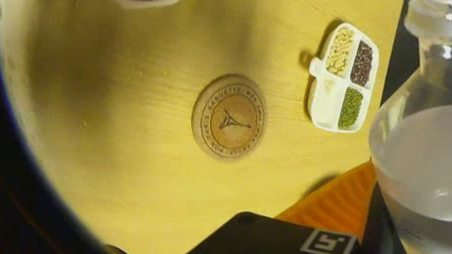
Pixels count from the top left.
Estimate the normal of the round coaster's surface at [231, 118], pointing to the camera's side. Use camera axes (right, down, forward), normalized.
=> [0.62, 0.21, -0.75]
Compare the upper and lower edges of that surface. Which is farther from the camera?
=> lower
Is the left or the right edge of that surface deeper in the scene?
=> right
